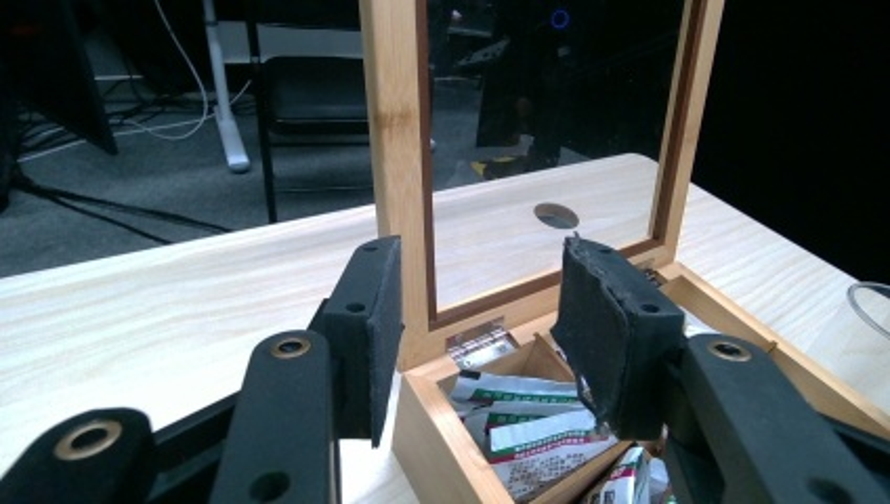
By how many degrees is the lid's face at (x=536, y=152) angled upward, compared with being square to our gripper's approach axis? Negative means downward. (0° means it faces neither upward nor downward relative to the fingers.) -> -4
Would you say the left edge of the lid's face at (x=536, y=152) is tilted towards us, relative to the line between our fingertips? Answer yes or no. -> yes
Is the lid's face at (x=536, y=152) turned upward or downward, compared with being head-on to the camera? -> down
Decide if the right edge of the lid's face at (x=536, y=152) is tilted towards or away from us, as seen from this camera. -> away
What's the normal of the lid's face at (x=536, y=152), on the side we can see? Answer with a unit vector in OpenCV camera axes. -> [0.55, 0.31, -0.78]
